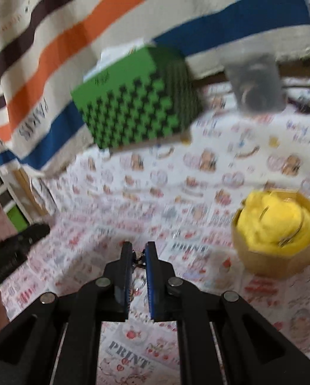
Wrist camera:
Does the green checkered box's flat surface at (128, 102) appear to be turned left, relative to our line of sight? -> Yes
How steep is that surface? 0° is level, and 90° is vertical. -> 87°
